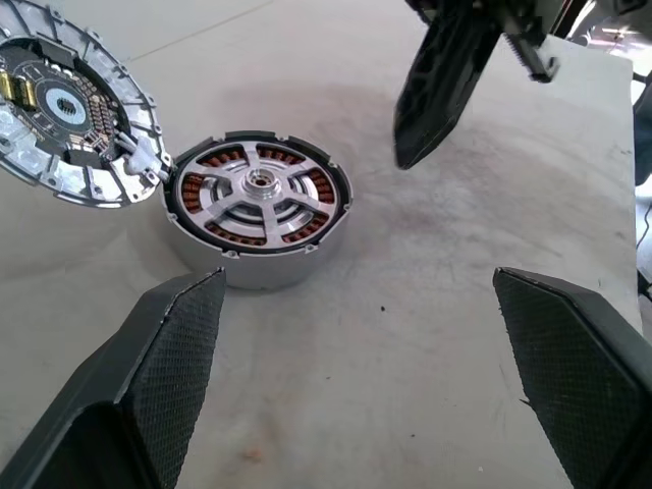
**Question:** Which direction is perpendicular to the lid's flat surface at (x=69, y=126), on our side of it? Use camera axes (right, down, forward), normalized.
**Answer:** (0.90, -0.29, -0.33)

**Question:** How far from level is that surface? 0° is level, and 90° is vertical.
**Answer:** 55°

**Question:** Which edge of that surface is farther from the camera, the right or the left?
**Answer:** right

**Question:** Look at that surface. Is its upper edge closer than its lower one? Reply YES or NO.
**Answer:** NO

